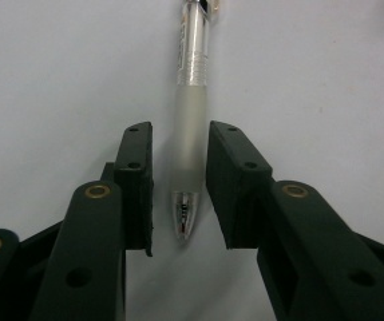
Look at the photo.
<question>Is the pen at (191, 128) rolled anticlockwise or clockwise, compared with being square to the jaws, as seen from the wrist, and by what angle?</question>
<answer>5 degrees clockwise.</answer>
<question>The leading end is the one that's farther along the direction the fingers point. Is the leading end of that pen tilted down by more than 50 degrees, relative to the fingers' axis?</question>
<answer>No.</answer>
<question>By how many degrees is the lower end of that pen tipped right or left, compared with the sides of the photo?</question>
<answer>3 degrees left.</answer>
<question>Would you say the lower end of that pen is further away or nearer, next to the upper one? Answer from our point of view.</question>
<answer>Nearer.</answer>
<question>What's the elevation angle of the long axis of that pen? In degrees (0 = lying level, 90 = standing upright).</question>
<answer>1 degree.</answer>
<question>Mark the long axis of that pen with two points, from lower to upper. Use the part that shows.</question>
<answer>(184, 245) and (198, 0)</answer>
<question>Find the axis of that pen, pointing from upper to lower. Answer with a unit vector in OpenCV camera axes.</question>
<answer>x=-0.06, y=0.98, z=-0.20</answer>
